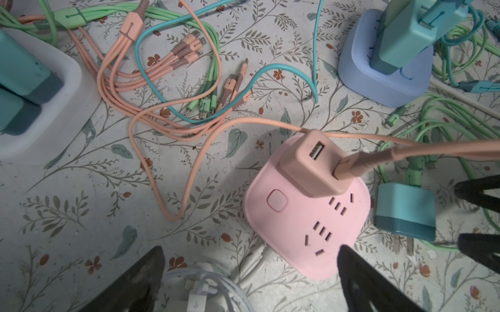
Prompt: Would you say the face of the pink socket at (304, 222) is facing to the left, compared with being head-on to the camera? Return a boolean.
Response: False

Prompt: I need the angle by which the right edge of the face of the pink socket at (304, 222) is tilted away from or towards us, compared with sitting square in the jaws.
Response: 6° away from us

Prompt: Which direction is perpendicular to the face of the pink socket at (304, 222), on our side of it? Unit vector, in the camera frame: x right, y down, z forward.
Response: [0.12, -0.24, -0.96]

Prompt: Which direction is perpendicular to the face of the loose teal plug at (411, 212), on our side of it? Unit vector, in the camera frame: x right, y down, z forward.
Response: [-0.01, -0.27, -0.96]

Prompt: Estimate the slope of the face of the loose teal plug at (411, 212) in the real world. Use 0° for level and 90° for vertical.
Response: 7°

